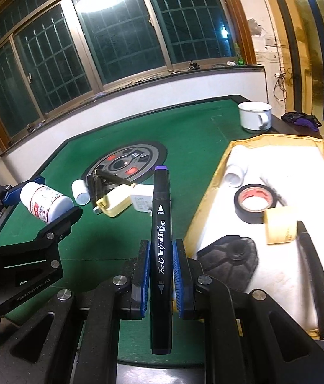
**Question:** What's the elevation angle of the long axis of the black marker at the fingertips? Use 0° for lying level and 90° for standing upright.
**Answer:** 16°

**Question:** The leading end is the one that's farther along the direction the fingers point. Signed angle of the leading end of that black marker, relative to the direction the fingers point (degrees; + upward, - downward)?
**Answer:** 44

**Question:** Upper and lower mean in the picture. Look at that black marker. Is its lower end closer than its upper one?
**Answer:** yes

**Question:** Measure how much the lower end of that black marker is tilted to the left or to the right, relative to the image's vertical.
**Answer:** 0°

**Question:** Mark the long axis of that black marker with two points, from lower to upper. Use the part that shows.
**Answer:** (161, 354) and (161, 166)

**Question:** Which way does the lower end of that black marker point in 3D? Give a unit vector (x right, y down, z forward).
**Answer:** (0.00, 0.83, -0.55)

